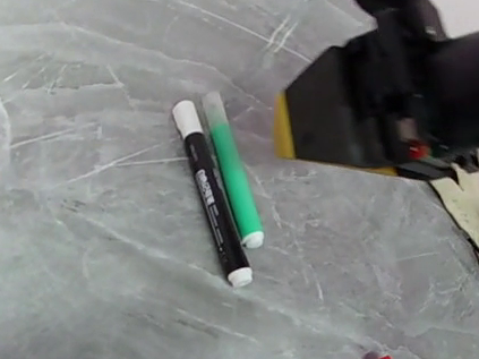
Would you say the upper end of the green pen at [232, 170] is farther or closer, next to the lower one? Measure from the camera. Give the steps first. Ends: upper [209, 93]; lower [256, 248]
Axis, lower to upper (right, down, forward): [-0.25, -0.82, 0.51]
Result: farther
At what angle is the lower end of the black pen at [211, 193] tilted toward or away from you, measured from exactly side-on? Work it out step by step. Ends: lower [242, 286]; upper [182, 101]
Axis, upper to lower (right, down, forward): [0.30, 0.83, -0.47]
Result: toward me by 29 deg
